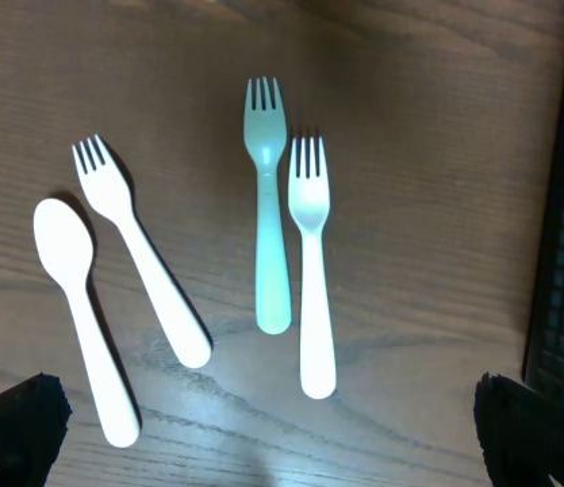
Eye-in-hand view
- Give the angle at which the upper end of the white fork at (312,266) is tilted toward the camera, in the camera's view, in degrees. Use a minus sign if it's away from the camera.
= 6
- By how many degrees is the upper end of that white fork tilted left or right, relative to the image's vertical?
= 3 deg left.
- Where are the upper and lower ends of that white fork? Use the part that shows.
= (306,137) and (319,398)
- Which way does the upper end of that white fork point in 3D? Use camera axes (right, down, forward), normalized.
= [-0.05, -1.00, -0.04]
